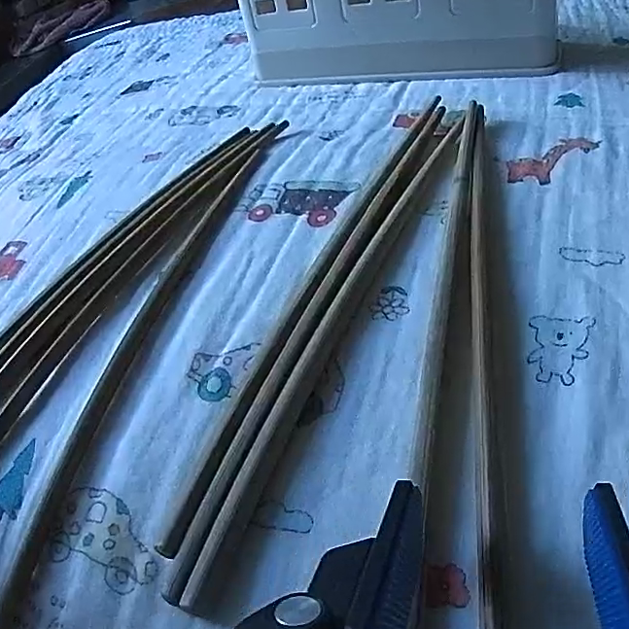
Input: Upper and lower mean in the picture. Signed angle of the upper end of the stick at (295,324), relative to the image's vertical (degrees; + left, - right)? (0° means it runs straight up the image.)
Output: -31
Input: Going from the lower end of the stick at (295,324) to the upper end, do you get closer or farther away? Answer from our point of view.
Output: farther away
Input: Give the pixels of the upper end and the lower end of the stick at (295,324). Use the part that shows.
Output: (442,100) and (171,560)
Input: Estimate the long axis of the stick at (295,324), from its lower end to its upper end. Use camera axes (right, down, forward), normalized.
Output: (0.42, -0.71, 0.56)
